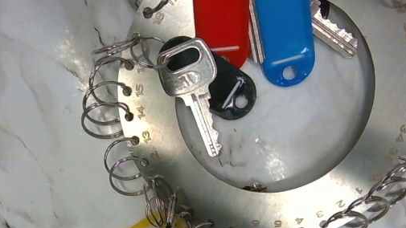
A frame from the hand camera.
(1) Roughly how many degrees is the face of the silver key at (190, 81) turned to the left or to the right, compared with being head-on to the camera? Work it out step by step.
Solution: Normal (right, down, forward): (0.06, 0.22, -0.97)
Result: Right by 1°
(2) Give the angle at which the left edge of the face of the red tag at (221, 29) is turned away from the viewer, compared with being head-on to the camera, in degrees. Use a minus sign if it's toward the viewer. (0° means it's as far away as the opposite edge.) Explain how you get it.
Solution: Normal (right, down, forward): (-0.06, 0.00, -1.00)
Result: 0
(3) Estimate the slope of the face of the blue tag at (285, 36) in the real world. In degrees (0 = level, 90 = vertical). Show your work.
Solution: Normal (right, down, forward): (-0.15, 0.02, -0.99)
Up: (0.00, 0.05, -1.00)
Result: 8°
